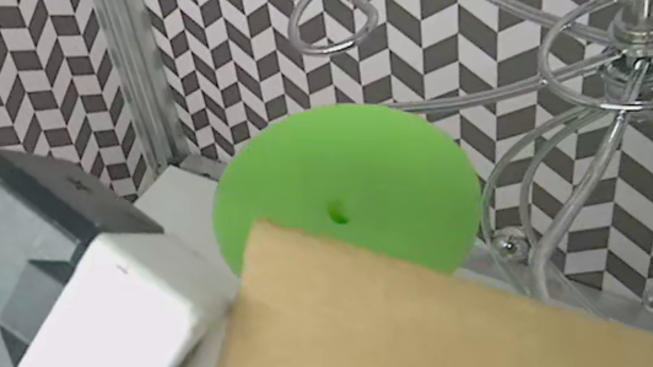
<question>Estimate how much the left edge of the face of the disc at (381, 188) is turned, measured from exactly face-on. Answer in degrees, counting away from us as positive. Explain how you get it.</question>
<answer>Normal (right, down, forward): (-0.05, -0.46, -0.89)
Result: 0</answer>
